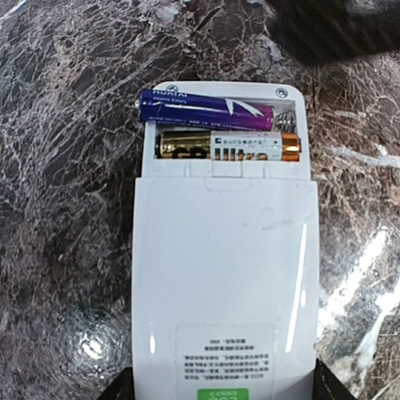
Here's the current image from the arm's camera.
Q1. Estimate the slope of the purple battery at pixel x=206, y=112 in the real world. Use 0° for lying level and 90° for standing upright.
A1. 10°

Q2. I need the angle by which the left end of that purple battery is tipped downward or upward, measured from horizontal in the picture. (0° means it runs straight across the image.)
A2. 6° upward

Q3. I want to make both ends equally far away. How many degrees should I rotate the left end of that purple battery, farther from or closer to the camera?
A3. turn it 7° farther from the camera

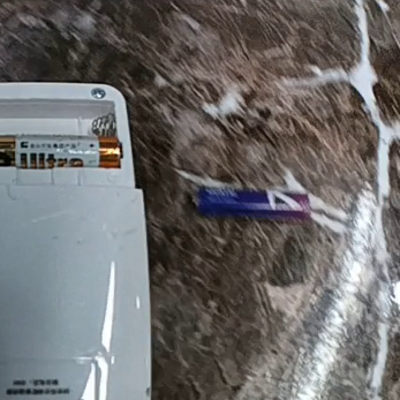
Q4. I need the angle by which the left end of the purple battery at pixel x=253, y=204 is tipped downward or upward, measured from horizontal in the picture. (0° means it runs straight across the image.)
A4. 4° upward

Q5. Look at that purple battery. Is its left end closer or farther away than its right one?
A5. closer

